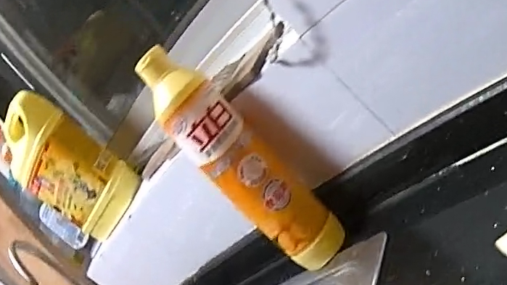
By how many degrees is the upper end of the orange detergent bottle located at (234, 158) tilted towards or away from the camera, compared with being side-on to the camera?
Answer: 5 degrees towards the camera
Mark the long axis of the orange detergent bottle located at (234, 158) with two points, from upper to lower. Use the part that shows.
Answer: (145, 54) and (332, 257)
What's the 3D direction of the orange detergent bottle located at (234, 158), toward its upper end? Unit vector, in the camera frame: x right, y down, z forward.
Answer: x=-0.70, y=-0.71, z=-0.09
